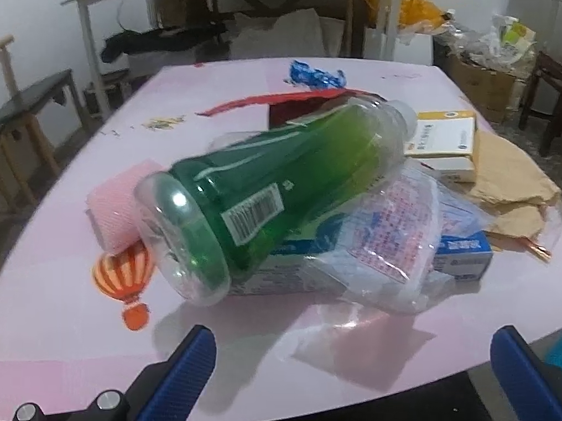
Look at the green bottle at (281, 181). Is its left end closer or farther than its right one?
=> closer
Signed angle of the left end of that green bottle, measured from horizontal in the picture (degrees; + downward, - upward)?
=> 29
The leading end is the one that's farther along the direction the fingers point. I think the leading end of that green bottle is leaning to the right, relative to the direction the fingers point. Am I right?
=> yep
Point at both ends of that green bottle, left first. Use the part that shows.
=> (153, 259) and (414, 113)
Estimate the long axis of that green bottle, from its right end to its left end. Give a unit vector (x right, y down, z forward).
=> [-0.72, 0.45, -0.52]
